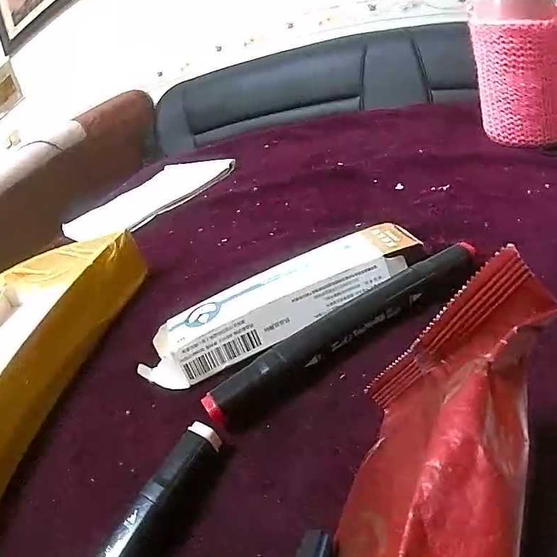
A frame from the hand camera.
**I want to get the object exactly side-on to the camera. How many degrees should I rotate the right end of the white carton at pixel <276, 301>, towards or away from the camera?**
turn it 7° towards the camera

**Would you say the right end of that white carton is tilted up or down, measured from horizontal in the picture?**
up

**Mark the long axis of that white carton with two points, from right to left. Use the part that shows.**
<417, 234> and <143, 380>

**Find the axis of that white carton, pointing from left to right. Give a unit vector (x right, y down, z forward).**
x=0.88, y=-0.45, z=0.14

